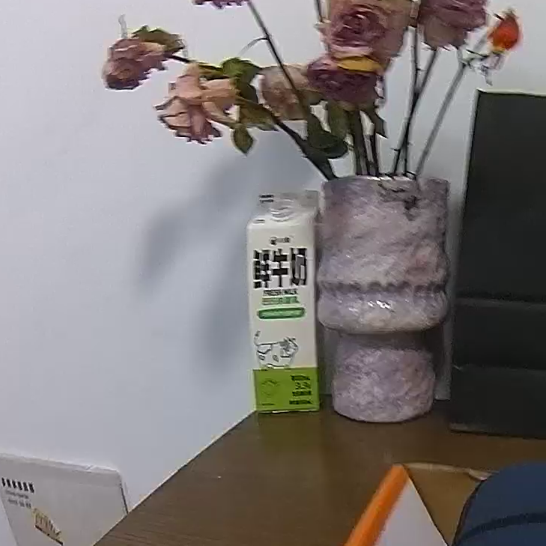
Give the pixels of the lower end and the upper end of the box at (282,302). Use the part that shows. (291,412) and (278,193)
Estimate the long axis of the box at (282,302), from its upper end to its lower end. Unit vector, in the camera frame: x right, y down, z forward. x=0.08, y=1.00, z=0.04
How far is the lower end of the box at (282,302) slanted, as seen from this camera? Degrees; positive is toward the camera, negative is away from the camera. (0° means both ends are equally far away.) -6
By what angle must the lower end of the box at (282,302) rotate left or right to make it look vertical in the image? Turn it left by 3°
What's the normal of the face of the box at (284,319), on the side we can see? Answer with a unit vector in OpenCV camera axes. x=-0.24, y=0.06, z=-0.97
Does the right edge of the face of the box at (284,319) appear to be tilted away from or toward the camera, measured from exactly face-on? Toward
